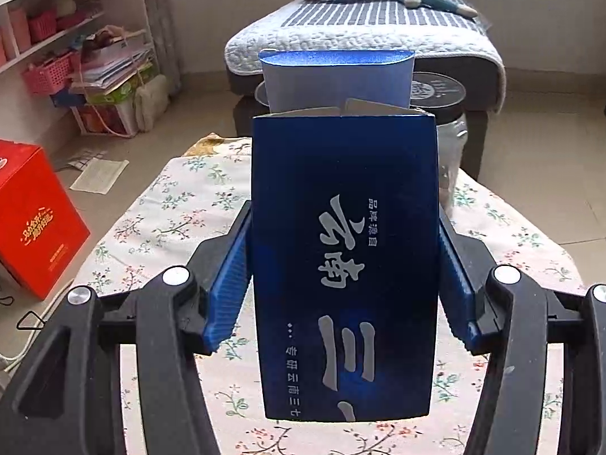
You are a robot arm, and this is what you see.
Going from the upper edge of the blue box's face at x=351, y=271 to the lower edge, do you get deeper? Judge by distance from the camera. Yes
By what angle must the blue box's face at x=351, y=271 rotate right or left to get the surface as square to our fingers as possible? Turn it right by 1°
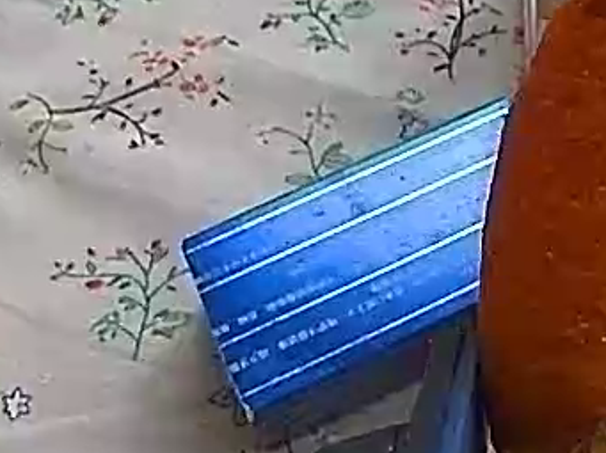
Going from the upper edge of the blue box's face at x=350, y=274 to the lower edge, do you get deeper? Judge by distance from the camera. No
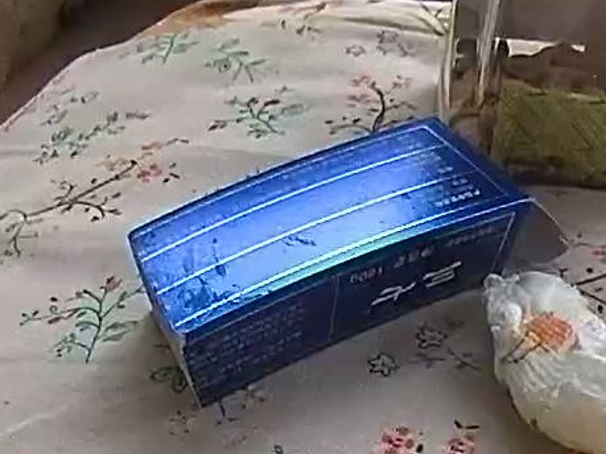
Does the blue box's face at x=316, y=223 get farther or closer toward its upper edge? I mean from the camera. Farther
